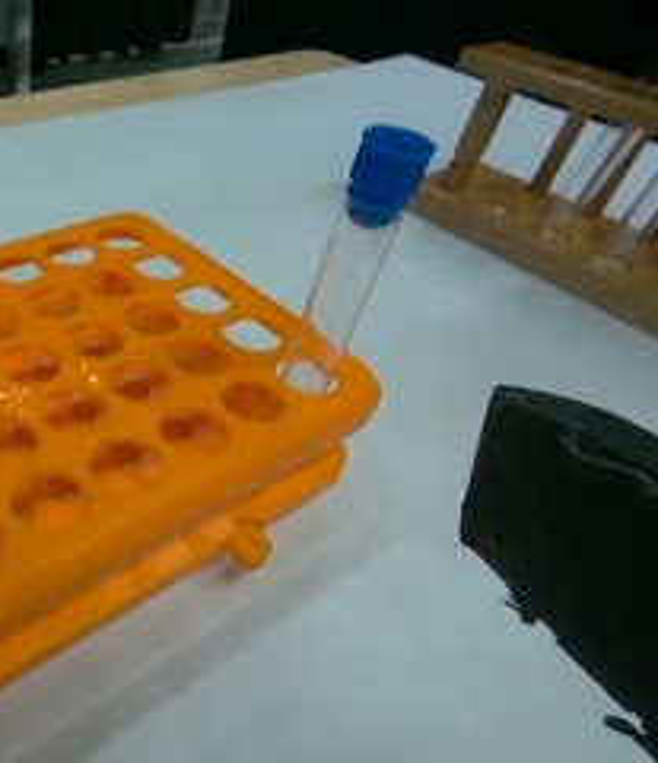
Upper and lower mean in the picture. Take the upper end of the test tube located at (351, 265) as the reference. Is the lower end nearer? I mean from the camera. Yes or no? no
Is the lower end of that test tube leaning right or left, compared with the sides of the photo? left
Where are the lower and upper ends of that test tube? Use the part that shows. (300, 389) and (406, 128)
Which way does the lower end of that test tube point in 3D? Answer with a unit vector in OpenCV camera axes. (-0.30, 0.72, 0.62)
